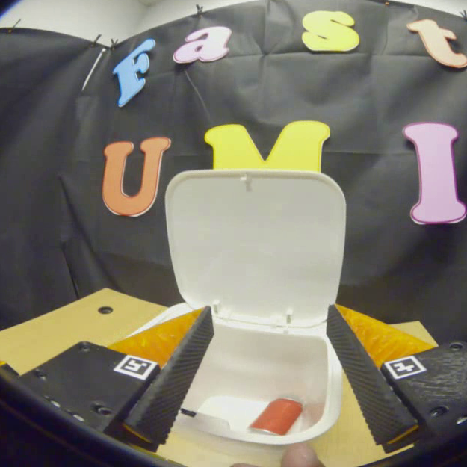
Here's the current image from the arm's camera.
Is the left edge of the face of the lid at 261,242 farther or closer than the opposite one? farther
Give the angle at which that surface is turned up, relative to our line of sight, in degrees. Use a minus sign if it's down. -19
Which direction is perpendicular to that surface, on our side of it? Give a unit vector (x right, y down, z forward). x=-0.33, y=0.27, z=-0.90
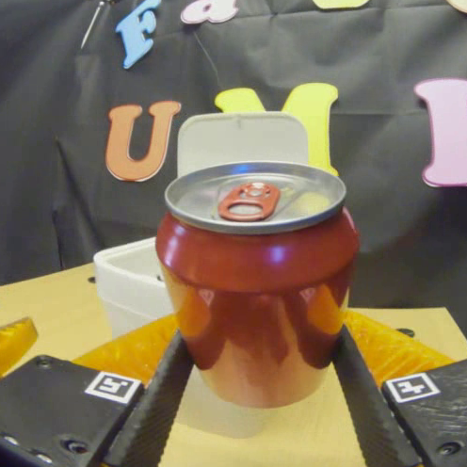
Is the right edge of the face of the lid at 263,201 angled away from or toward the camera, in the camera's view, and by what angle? 6° toward the camera
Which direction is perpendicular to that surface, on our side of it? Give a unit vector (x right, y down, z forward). x=-0.10, y=-0.82, z=-0.56
